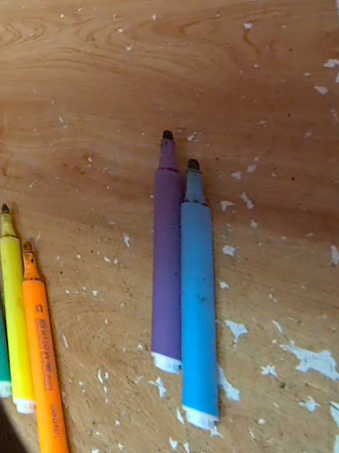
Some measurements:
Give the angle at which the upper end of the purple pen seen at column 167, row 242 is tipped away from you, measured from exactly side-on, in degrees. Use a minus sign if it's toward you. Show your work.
Ends: upper column 168, row 130; lower column 166, row 371
Axis, lower to upper (right, down, forward): [0.10, -0.97, 0.23]
Result: 12

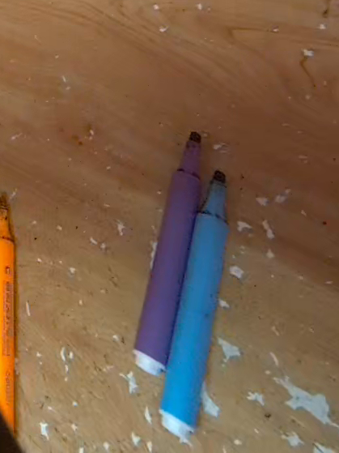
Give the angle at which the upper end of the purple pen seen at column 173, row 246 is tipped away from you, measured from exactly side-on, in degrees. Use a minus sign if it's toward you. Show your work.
Ends: upper column 196, row 132; lower column 147, row 372
Axis, lower to upper (right, down, forward): [0.29, -0.93, 0.24]
Result: 13

